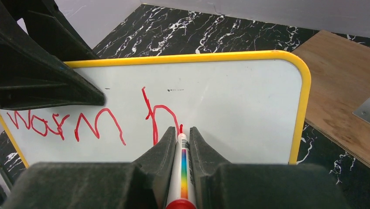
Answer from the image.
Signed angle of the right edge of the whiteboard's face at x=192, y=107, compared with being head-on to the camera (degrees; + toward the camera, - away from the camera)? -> 14
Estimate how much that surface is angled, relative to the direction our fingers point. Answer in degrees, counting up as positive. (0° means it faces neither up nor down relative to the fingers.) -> 28
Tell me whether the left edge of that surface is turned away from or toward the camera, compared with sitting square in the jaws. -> away
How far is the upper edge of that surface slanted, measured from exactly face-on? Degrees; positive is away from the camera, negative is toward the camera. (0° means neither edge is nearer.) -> -22
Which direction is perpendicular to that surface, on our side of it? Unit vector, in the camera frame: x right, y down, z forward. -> [-0.26, 0.35, -0.90]
